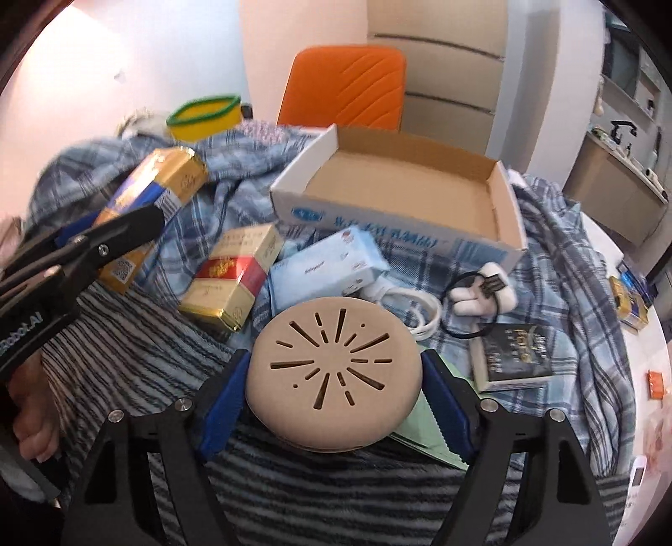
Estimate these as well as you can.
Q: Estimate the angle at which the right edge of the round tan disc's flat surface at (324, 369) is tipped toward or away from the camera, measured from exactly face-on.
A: 4° toward
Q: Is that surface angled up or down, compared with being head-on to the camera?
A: Up
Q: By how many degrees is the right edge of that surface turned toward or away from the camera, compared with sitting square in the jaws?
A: 2° toward
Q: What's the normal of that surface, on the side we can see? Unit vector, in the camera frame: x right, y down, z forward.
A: (-0.03, -0.78, -0.62)
